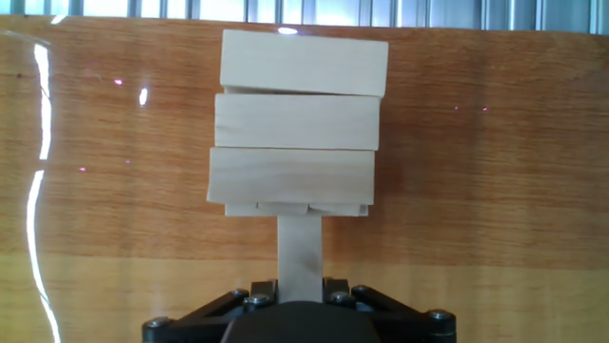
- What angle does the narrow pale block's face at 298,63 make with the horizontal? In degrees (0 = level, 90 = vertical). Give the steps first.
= Normal (right, down, forward): (0.02, 0.06, -1.00)
Up: (0.01, 0.01, -1.00)
Result: 3 degrees
